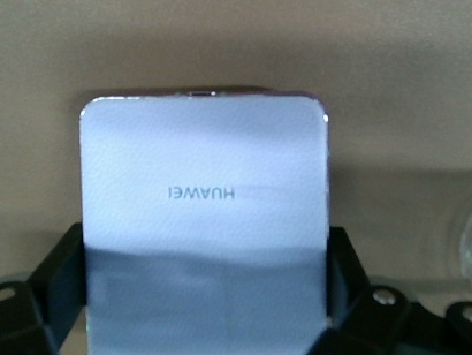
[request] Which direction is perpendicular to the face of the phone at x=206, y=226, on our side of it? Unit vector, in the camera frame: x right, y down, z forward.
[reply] x=-0.02, y=0.22, z=-0.97
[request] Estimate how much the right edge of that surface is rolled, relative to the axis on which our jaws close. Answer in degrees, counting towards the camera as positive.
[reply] 1
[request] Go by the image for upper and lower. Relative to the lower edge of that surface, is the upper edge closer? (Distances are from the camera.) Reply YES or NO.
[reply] YES
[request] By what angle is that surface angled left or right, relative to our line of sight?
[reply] Left by 5 degrees
